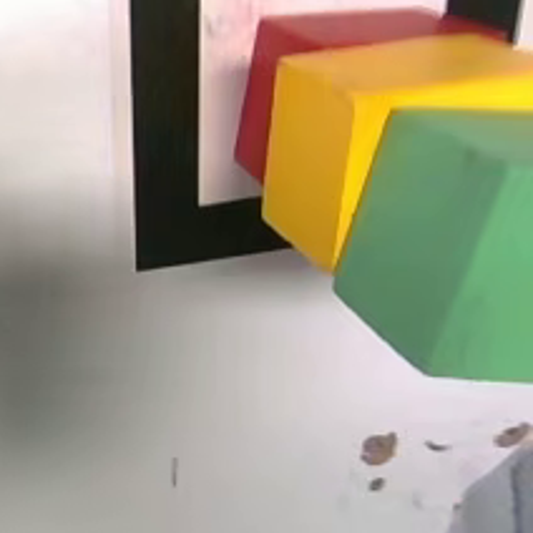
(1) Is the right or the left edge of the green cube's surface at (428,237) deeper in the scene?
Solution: the left edge
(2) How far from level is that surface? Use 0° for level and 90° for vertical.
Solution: 86 degrees
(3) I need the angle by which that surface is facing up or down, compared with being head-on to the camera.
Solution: 1 degree down
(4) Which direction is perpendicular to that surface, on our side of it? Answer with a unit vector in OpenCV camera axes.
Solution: [-0.90, 0.02, -0.44]
